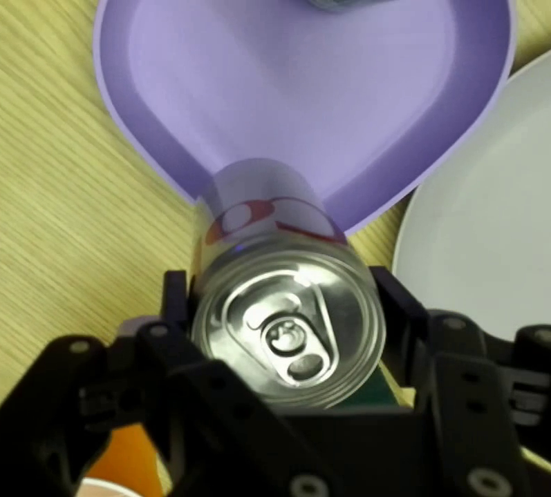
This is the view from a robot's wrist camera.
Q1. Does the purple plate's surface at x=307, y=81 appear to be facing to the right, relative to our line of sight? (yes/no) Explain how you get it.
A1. Normal (right, down, forward): (0.18, 0.33, -0.93)
Result: yes

